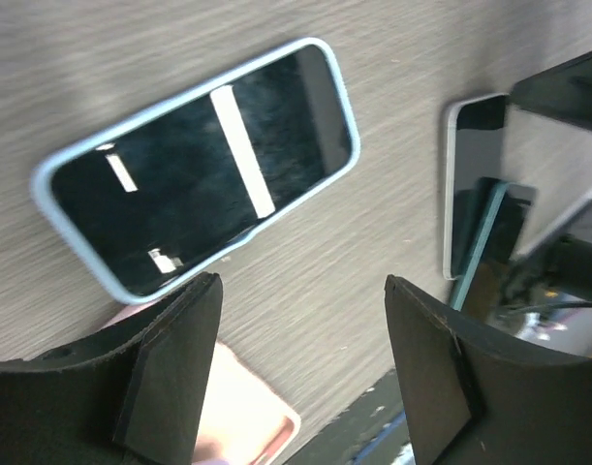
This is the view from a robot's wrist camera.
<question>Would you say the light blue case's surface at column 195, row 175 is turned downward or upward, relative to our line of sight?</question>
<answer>downward</answer>
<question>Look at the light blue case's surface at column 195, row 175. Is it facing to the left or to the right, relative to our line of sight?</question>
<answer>to the right</answer>
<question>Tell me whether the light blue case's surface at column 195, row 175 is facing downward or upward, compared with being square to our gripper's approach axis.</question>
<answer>upward</answer>
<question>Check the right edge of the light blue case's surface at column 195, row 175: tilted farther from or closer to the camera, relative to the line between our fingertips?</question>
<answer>farther from the camera</answer>
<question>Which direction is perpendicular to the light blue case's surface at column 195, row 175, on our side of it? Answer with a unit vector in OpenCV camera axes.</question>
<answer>x=0.54, y=0.26, z=-0.80</answer>
